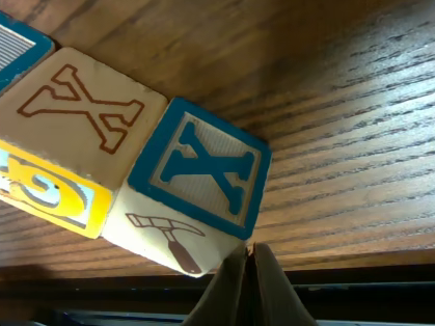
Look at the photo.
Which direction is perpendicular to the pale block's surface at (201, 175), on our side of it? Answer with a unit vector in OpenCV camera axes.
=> x=0.35, y=-0.40, z=-0.85
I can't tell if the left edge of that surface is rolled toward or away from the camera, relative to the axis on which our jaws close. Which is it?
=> toward
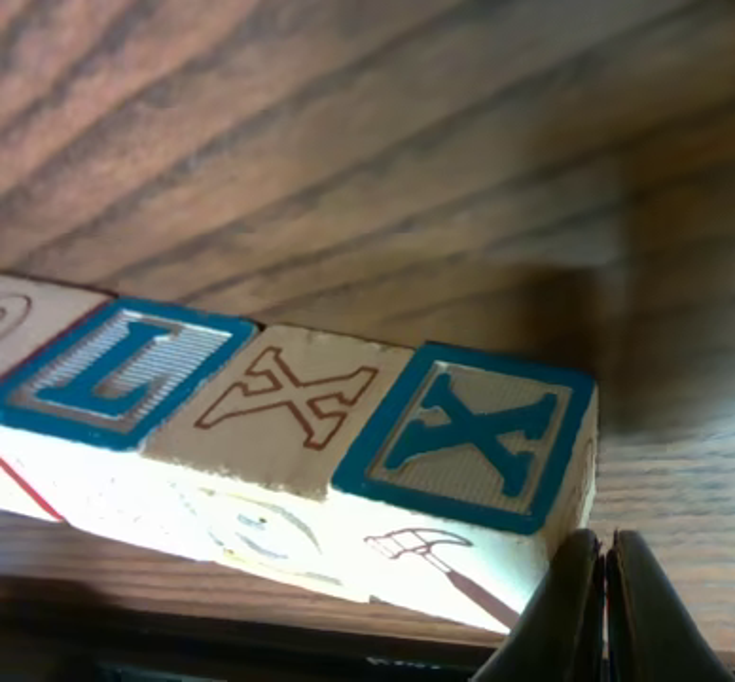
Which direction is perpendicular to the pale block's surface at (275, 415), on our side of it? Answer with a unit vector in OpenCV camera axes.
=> x=-0.27, y=-0.71, z=-0.66
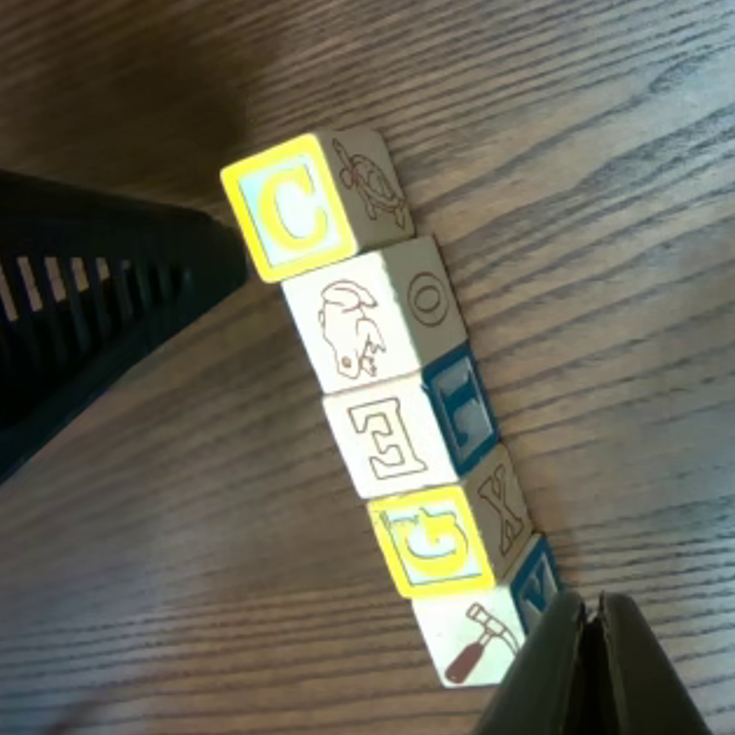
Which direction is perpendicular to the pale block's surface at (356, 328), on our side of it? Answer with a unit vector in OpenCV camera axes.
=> x=-0.49, y=0.29, z=-0.82
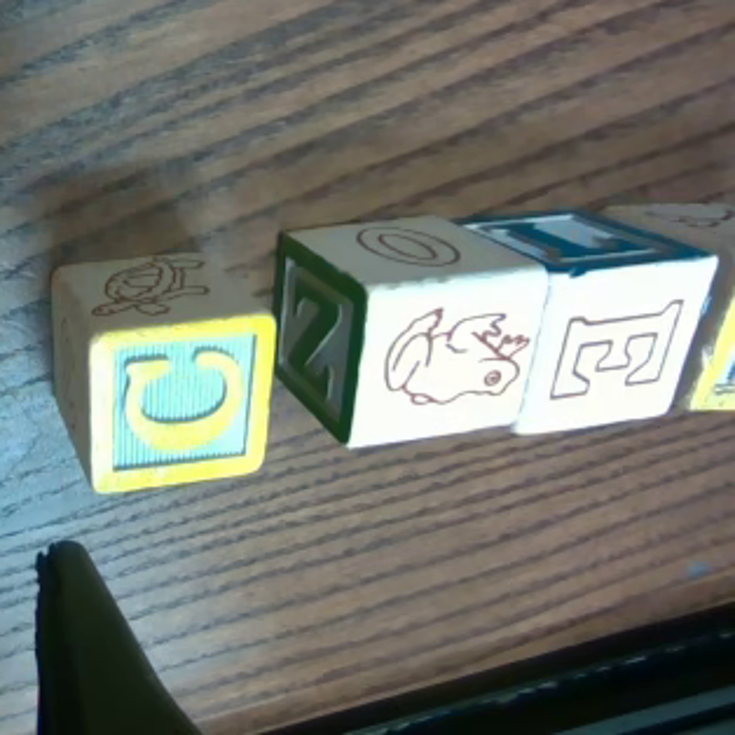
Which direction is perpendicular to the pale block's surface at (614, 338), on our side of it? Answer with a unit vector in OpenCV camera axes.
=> x=0.52, y=0.43, z=-0.74
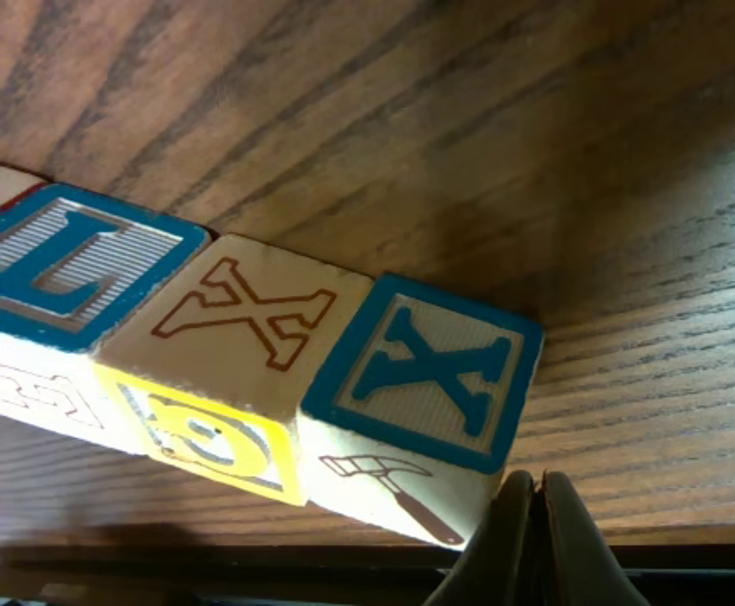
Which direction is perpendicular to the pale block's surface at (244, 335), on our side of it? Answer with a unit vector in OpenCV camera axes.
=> x=-0.06, y=-0.62, z=-0.79
